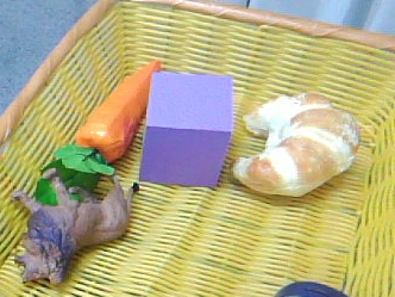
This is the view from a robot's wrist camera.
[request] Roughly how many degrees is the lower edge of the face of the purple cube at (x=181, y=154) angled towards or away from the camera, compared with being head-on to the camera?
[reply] Away by 44 deg.
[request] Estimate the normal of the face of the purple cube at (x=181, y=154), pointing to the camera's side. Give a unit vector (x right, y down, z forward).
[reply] x=0.00, y=0.69, z=-0.72
